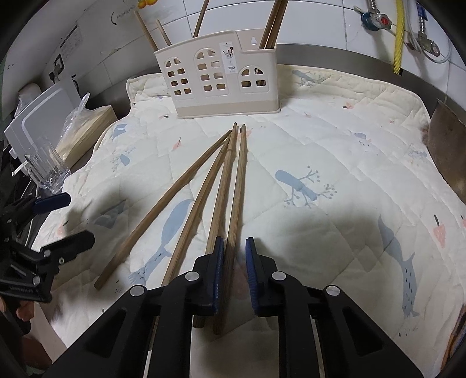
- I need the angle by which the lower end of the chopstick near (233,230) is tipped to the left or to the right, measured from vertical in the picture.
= 8 deg to the left
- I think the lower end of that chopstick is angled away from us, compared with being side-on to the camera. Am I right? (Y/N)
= N
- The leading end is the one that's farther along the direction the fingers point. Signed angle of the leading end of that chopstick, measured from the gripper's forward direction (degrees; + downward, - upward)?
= -37
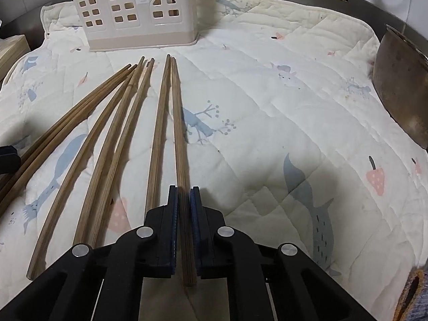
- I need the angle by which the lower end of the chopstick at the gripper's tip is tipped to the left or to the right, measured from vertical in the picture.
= 4 deg to the right
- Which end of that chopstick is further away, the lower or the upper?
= the upper end
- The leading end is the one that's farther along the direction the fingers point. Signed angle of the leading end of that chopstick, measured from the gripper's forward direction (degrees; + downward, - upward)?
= -35
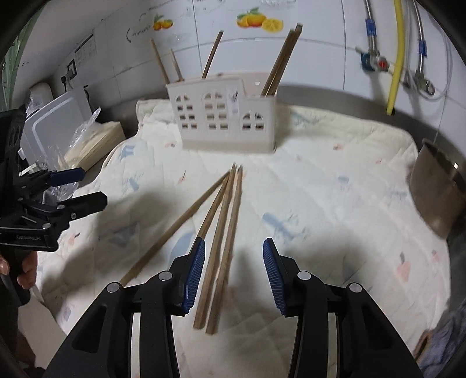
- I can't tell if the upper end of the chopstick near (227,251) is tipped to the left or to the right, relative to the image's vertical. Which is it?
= to the right
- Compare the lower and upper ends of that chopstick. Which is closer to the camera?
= the lower end
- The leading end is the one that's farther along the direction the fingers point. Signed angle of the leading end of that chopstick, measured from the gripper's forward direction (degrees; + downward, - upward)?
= -31
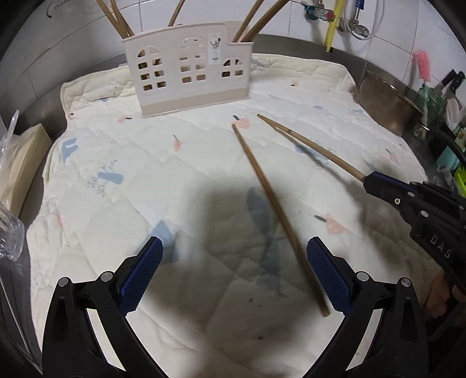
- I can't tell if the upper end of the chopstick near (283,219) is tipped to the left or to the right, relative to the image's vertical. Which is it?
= to the left
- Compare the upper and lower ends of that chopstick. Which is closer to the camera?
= the lower end
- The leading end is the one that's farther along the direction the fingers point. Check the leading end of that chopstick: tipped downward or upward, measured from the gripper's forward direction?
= upward
